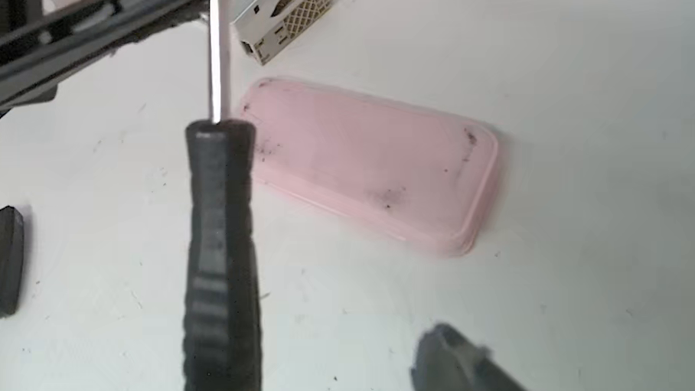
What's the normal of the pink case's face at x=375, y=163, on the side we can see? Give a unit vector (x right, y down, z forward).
[-0.18, -0.53, -0.83]

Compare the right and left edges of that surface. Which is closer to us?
Right

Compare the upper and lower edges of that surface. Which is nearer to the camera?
Lower

